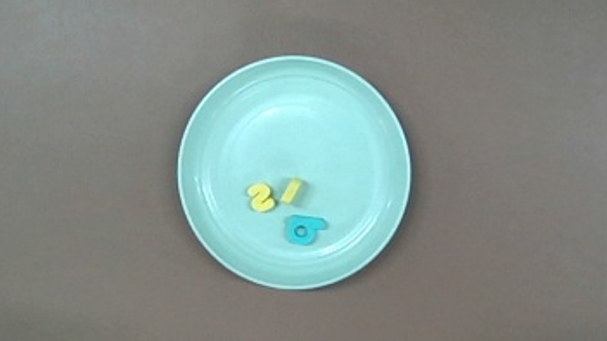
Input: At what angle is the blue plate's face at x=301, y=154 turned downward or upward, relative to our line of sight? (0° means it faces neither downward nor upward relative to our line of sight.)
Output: 2° downward
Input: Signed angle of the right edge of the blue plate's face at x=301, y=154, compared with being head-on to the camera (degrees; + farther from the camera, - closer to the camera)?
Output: -4
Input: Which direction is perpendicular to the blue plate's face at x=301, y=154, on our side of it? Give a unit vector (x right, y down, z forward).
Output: (-0.07, 0.05, -1.00)
